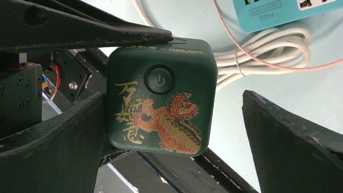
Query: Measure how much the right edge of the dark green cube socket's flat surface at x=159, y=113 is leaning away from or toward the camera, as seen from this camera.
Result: Toward by 9°
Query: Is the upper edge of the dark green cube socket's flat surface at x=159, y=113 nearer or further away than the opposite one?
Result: Nearer
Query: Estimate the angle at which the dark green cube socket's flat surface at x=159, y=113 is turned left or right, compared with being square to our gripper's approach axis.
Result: Left by 6°
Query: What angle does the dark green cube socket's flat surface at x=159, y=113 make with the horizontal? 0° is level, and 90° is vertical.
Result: 21°
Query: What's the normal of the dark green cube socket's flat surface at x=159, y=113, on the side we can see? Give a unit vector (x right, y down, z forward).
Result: x=-0.11, y=0.34, z=-0.94
